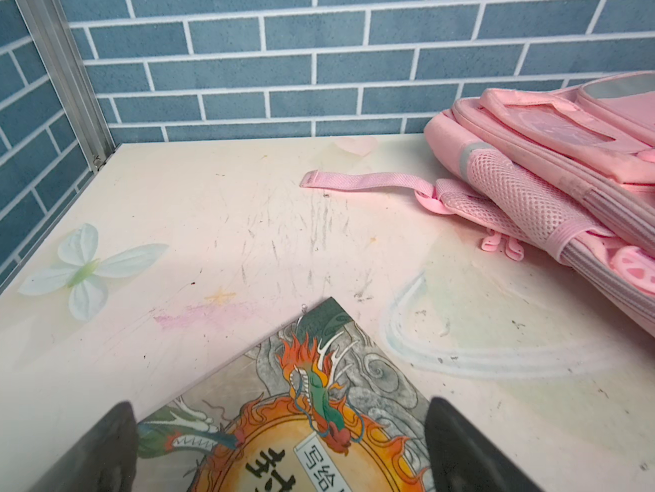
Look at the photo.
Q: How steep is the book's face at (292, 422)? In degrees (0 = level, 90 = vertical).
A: 1 degree.
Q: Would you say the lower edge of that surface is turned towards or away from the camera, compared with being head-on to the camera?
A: Towards the camera.
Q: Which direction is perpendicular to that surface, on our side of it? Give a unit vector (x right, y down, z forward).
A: x=0.04, y=-0.73, z=-0.68
